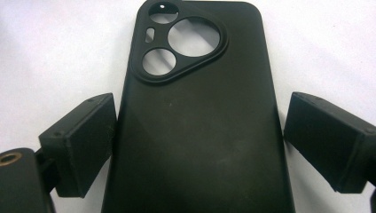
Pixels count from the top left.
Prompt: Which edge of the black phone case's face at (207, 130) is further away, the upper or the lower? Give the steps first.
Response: Normal (right, down, forward): (0.01, -0.41, -0.91)
Result: upper

